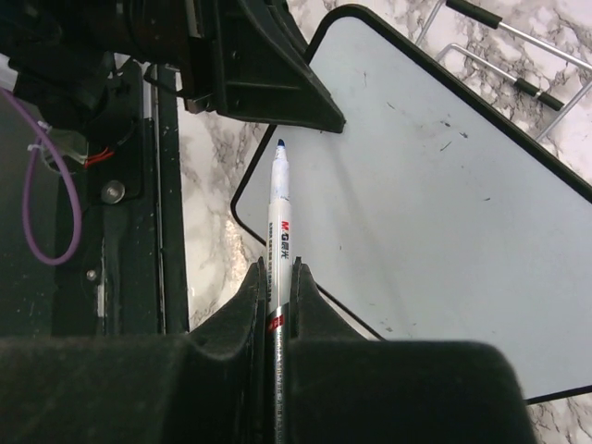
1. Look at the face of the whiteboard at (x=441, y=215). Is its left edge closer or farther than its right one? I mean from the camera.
farther
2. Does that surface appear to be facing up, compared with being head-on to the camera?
no
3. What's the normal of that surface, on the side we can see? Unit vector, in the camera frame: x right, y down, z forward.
x=-0.46, y=0.56, z=-0.69
